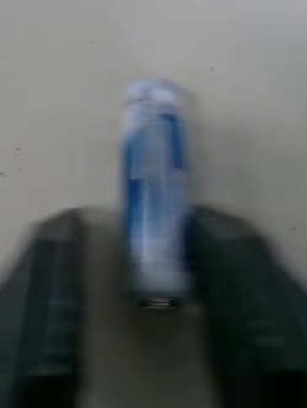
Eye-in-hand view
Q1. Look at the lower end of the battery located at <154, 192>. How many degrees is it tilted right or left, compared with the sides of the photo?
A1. Right by 2°

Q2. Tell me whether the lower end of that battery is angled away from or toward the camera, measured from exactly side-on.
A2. Toward the camera

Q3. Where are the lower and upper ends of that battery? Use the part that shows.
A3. <158, 306> and <150, 78>

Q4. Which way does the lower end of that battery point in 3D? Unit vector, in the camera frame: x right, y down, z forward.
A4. (0.03, 0.86, -0.51)

